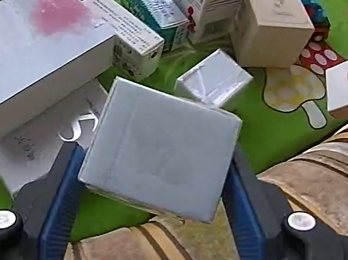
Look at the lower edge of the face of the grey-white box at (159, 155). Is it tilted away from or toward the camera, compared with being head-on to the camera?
toward

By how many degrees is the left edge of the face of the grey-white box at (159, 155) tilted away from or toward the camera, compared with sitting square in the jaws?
toward by 3°

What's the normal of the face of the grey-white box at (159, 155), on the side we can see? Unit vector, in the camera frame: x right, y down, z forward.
x=0.13, y=-0.22, z=-0.97

